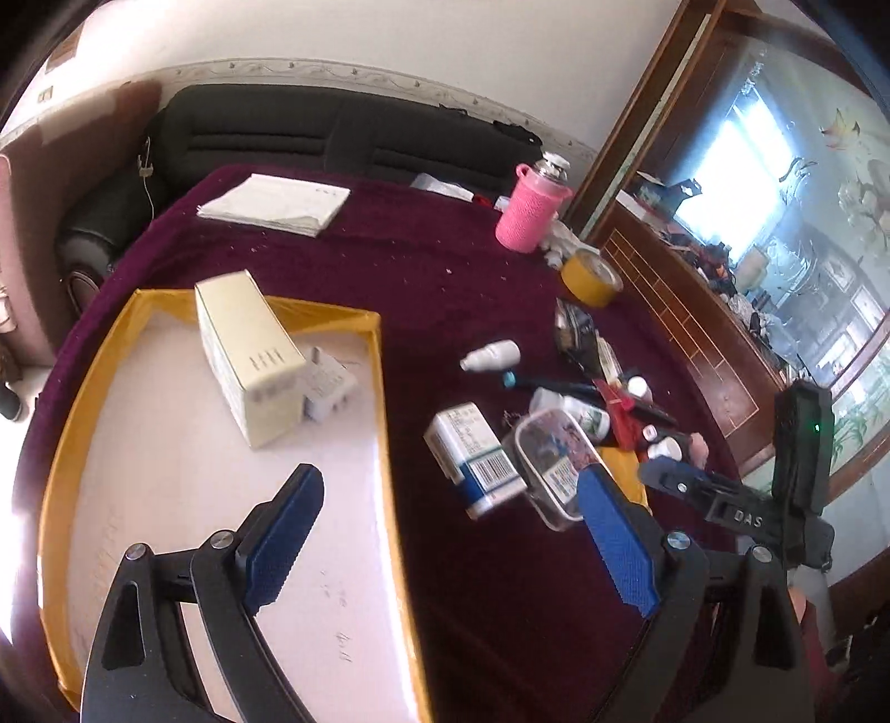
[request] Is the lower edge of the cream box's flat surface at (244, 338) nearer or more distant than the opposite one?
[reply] Nearer
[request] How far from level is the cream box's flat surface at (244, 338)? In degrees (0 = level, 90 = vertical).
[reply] 1 degree
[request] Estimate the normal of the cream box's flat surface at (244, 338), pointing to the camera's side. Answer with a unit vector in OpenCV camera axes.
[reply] x=0.37, y=-0.65, z=-0.67
